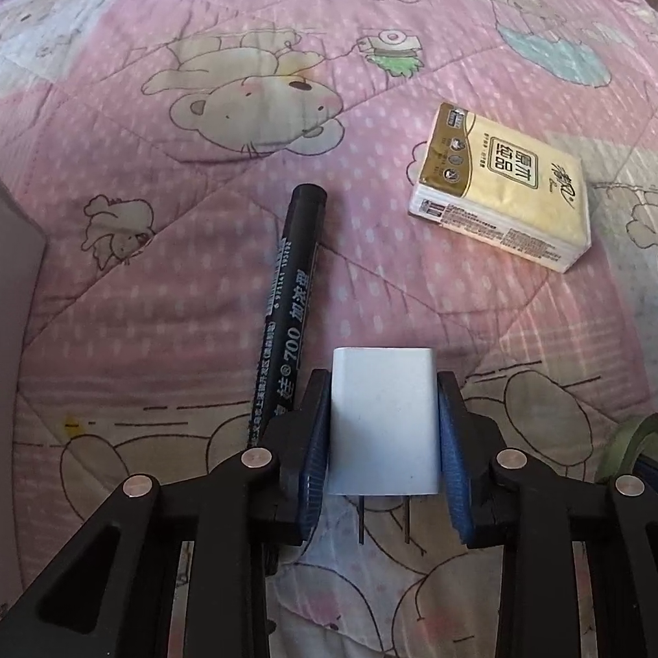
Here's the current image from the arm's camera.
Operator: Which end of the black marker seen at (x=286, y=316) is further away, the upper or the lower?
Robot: Upper.
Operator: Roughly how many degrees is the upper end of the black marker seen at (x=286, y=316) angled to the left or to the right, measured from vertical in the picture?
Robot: Right by 10°.
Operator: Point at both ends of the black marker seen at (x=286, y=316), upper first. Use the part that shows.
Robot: (x=313, y=184) and (x=265, y=449)
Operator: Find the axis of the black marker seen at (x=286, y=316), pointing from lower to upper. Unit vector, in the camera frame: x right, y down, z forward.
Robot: x=0.13, y=-0.95, z=0.29
